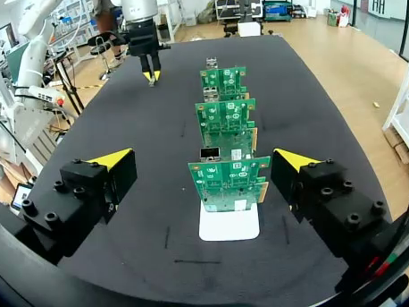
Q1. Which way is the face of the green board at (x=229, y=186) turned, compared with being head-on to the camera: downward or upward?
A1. Downward.

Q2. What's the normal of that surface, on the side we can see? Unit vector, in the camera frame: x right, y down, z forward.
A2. (-0.06, 0.79, -0.61)

